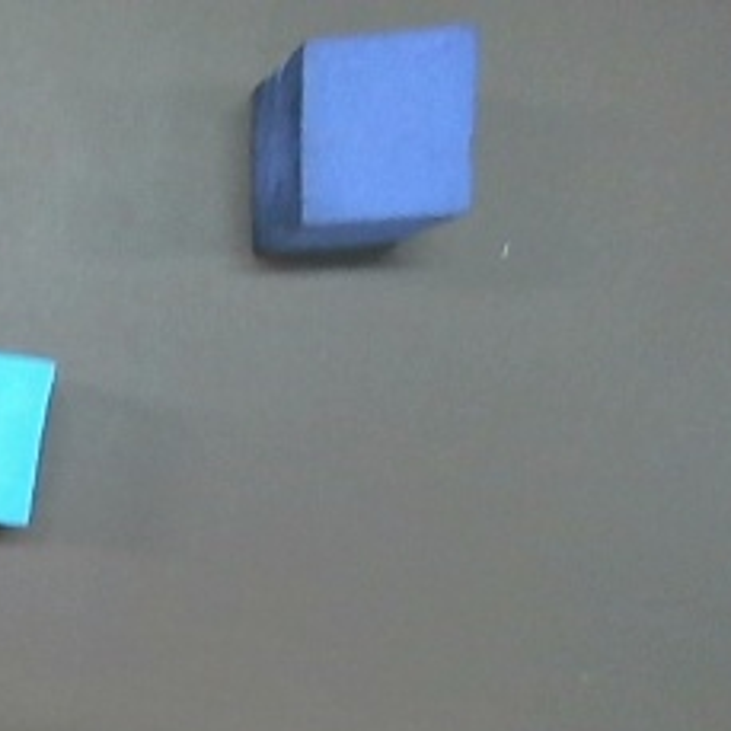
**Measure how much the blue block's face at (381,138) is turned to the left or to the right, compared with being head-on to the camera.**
18 degrees right

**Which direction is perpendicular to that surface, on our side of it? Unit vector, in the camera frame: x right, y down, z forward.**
x=0.30, y=-0.03, z=-0.95

